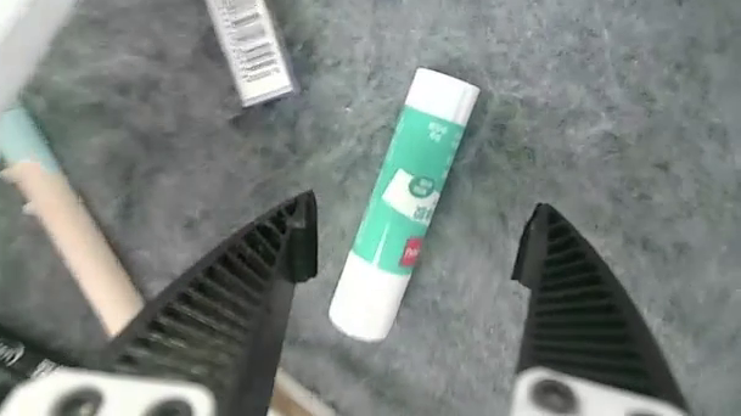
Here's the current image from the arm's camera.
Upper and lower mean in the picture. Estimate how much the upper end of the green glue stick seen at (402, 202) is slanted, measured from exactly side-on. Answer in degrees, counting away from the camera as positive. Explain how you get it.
Ends: upper (448, 75); lower (354, 338)
Axis, lower to upper (right, down, forward): (0.34, -0.94, -0.07)
Result: -3

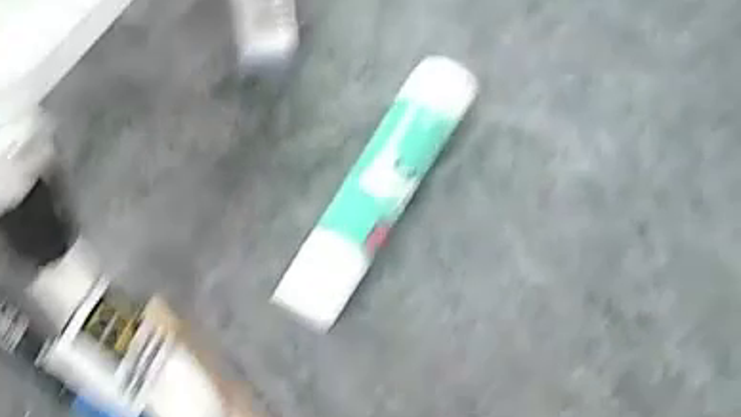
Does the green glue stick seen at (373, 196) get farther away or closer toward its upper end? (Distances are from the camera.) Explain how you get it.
Ends: upper (456, 62); lower (297, 318)
Axis, lower to upper (right, down, forward): (0.48, -0.81, 0.33)
Result: Farther away

